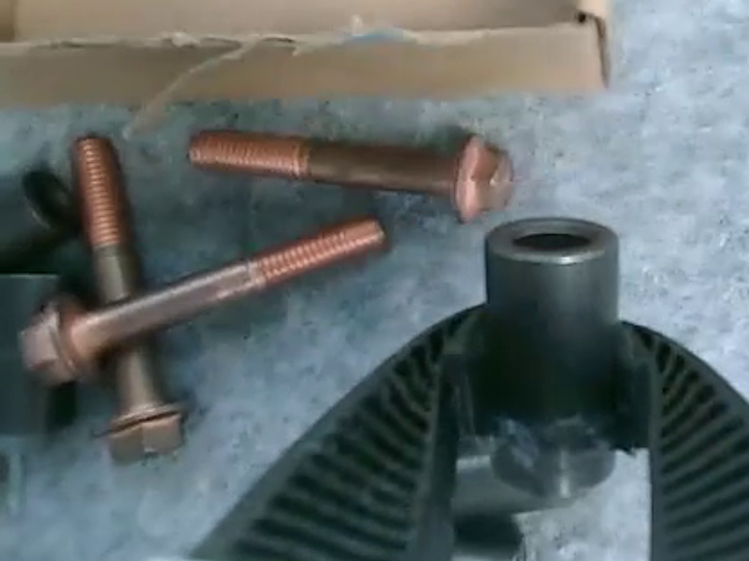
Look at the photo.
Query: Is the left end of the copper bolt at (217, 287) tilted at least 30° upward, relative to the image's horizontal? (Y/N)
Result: N
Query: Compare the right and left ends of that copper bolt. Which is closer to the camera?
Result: The right end
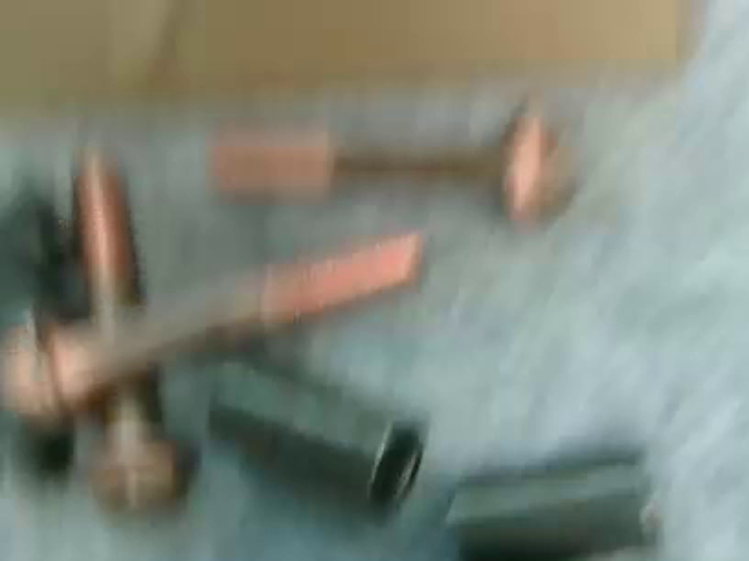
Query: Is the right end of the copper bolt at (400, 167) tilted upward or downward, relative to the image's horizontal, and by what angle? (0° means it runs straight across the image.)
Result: 1° downward
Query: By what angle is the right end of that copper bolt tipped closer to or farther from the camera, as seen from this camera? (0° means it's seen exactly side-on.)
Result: 31° closer to the camera
